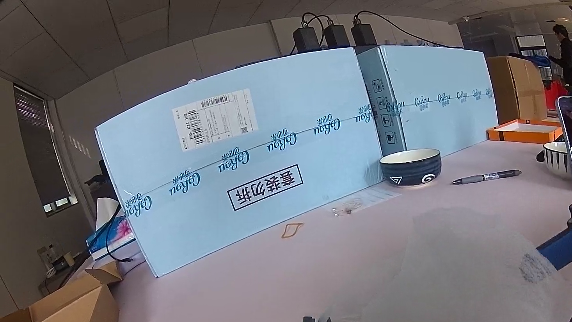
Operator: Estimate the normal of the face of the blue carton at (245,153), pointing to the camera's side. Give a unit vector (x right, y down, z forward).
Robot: (0.30, 0.02, -0.95)
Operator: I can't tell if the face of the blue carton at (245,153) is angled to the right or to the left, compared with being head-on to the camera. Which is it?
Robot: to the right
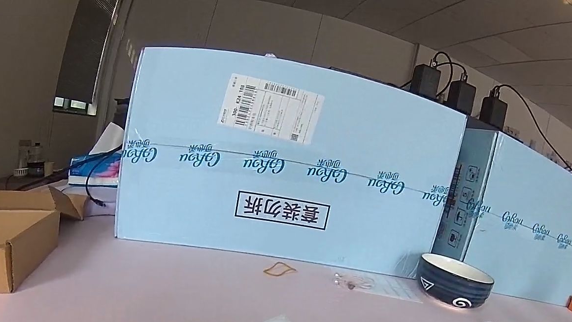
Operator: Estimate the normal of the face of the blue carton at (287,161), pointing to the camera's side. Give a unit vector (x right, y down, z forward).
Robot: (0.09, 0.05, -0.99)
